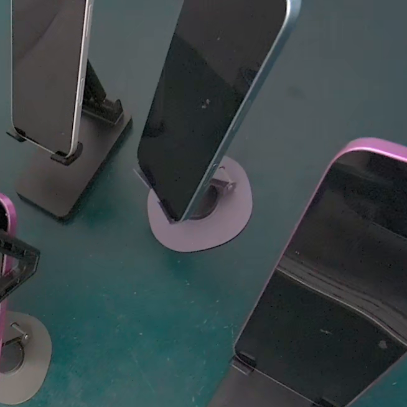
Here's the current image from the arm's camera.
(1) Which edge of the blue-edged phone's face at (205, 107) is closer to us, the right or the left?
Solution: The right edge.
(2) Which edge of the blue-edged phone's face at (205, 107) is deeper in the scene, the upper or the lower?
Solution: The lower edge.
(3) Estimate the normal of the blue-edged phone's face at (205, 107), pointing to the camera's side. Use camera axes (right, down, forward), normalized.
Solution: x=-0.77, y=0.23, z=-0.60
